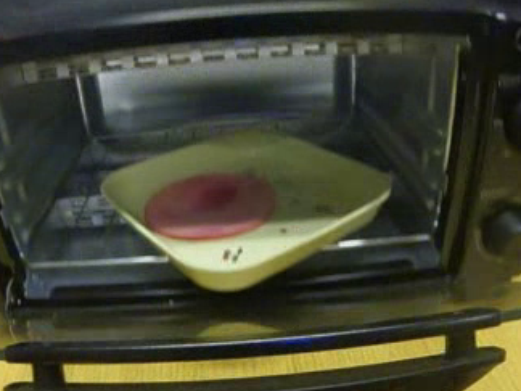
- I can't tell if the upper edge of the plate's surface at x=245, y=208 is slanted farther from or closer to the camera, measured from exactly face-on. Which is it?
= farther
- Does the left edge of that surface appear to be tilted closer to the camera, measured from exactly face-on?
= no
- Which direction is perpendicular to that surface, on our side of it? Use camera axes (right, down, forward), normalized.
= [-0.08, -0.76, -0.65]
